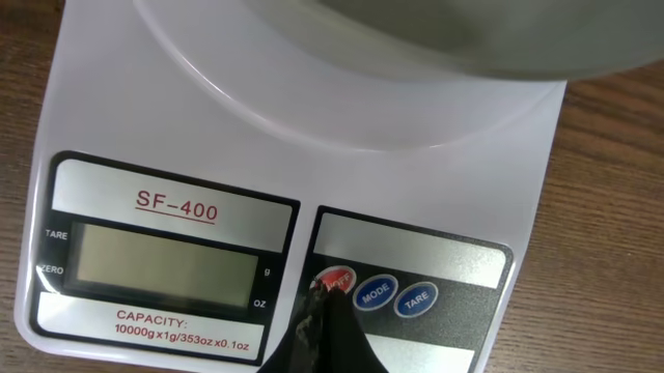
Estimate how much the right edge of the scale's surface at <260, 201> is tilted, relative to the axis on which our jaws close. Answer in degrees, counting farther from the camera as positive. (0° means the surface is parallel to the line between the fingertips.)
7
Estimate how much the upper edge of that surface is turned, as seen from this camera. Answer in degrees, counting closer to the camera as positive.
11
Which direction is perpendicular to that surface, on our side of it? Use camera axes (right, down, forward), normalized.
(0.13, 0.14, -0.98)
